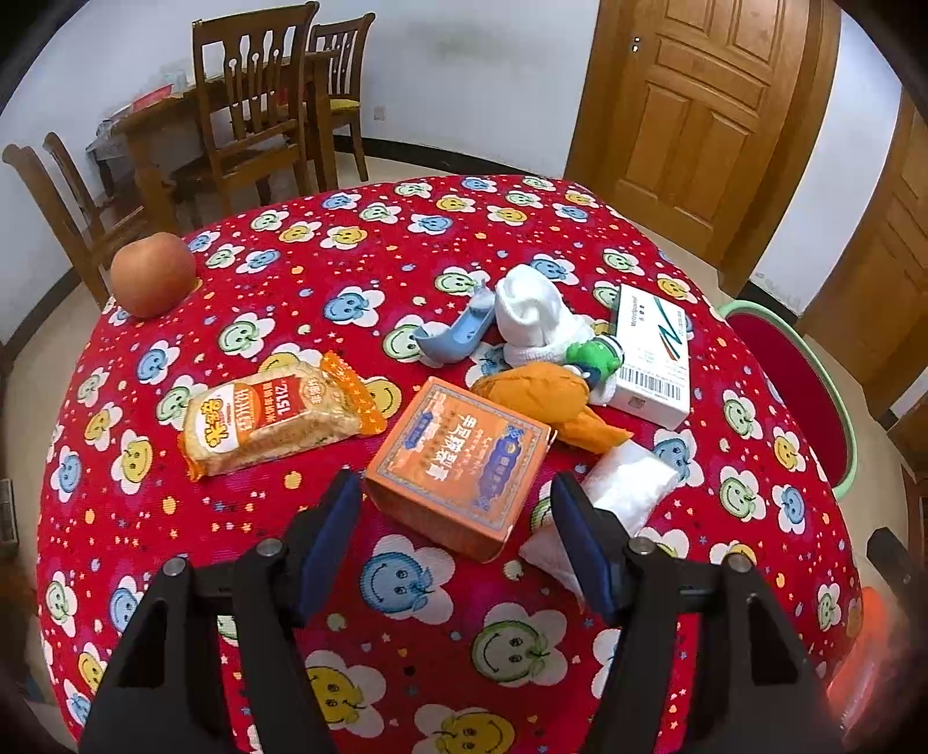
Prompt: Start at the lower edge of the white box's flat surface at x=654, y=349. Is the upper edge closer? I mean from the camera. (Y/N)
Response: N

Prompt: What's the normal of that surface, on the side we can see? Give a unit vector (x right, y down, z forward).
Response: (0.06, -0.58, -0.81)

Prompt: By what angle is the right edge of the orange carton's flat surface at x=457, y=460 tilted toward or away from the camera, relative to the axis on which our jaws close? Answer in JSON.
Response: {"direction": "away", "degrees": 4}

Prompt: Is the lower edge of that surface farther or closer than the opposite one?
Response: closer

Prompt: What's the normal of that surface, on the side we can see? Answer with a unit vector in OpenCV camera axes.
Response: (0.09, -0.61, -0.79)

